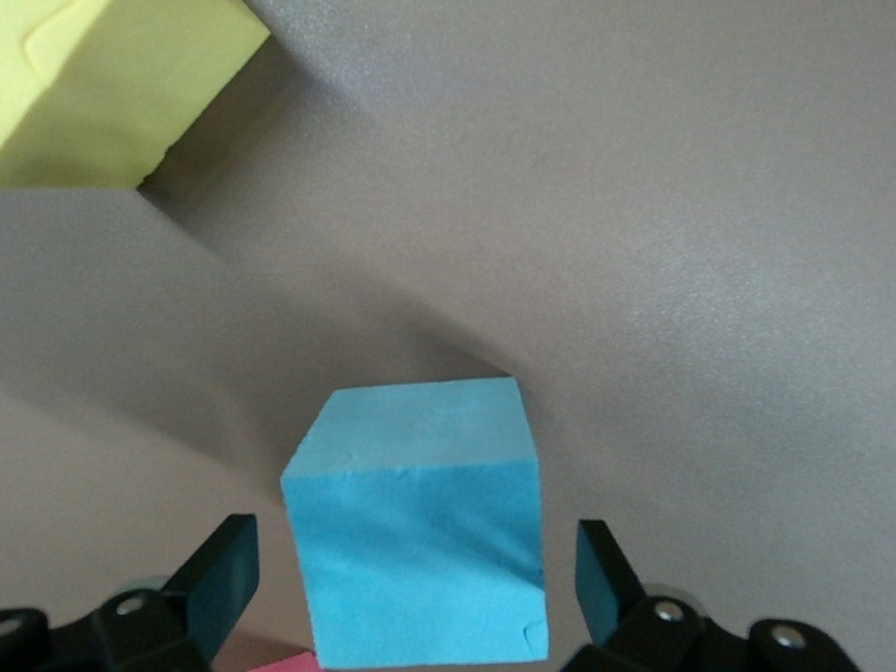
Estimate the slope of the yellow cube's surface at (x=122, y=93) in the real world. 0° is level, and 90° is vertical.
90°
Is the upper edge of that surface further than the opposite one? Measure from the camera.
no
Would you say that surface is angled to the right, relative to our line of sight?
yes
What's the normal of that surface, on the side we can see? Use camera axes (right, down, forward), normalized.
(0.68, 0.71, 0.17)
